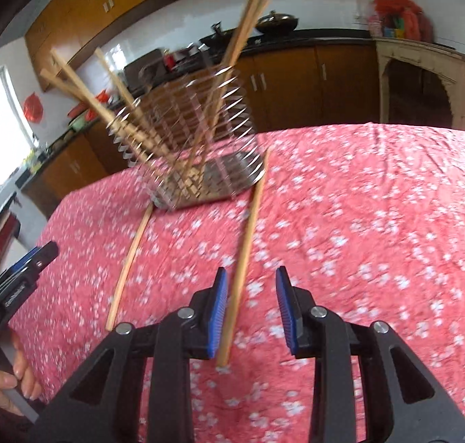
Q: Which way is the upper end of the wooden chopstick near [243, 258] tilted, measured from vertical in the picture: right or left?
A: Right
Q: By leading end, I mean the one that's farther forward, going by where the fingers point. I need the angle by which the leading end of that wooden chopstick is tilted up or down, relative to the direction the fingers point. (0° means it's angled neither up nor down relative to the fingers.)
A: Up by 37°
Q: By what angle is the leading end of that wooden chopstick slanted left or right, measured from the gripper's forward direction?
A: Right by 13°
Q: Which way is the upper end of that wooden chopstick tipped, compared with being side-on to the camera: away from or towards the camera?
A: Away
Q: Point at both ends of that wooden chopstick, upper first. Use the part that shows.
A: [268, 148] and [219, 366]
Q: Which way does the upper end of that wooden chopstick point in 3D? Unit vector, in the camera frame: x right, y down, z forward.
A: (0.23, -0.77, 0.60)
